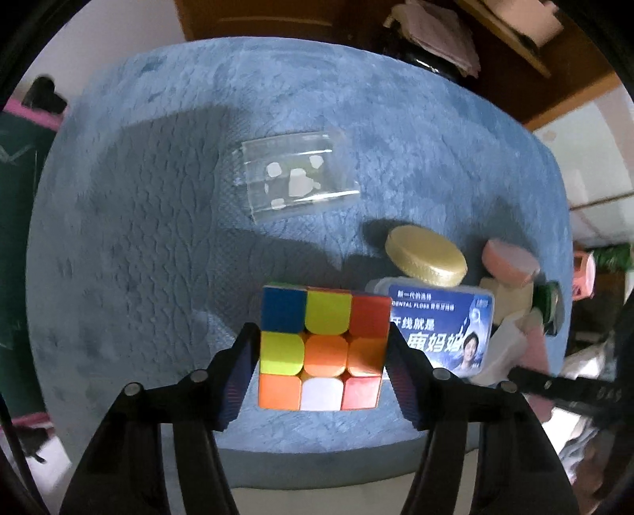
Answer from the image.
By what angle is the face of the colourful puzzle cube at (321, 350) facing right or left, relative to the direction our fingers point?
7 degrees right.
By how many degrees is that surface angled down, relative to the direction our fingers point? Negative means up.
-18
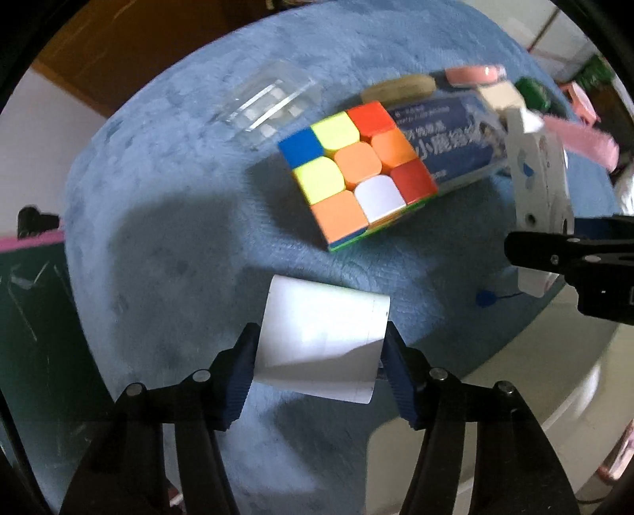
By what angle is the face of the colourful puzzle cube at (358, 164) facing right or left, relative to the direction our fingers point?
5 degrees left.
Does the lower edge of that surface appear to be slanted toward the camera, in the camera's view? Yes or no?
Yes.
